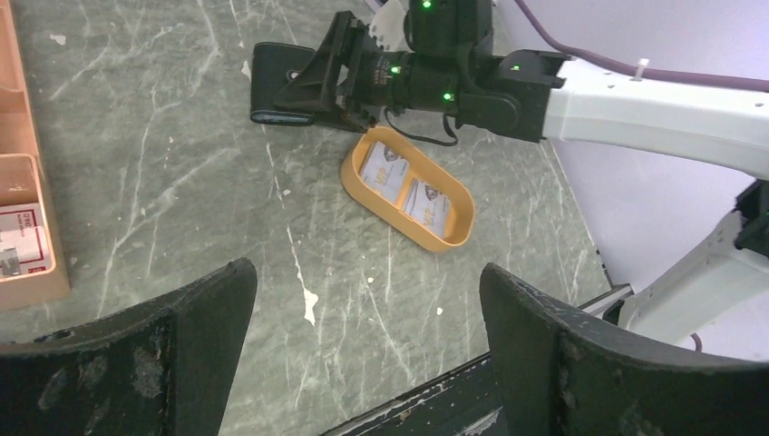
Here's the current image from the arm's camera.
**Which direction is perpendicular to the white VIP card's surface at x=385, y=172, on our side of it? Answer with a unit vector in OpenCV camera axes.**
(0.54, -0.31, -0.78)

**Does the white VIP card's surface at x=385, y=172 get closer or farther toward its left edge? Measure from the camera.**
closer

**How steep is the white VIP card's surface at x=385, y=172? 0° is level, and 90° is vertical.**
1°

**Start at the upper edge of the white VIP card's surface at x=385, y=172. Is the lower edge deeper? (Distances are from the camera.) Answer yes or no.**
no

